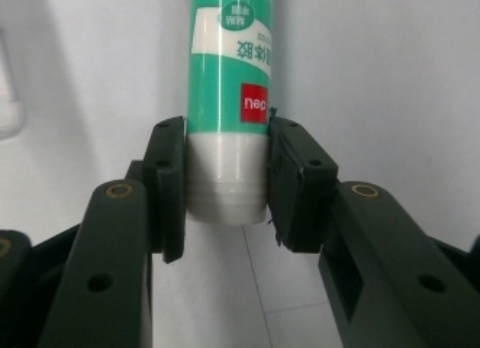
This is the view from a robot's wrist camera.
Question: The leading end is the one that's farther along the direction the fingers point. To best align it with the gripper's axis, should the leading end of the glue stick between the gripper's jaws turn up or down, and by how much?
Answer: Turn it 74° down.

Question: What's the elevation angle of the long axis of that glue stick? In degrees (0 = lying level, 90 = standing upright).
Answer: 2°.

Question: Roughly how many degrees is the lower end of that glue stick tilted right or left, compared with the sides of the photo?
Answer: 2° left.

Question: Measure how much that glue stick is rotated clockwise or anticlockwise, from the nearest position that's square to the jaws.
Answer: 2° clockwise.

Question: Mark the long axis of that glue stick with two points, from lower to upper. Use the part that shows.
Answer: (222,225) and (231,0)

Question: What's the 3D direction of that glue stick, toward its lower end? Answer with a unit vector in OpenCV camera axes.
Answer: [-0.04, 1.00, 0.02]

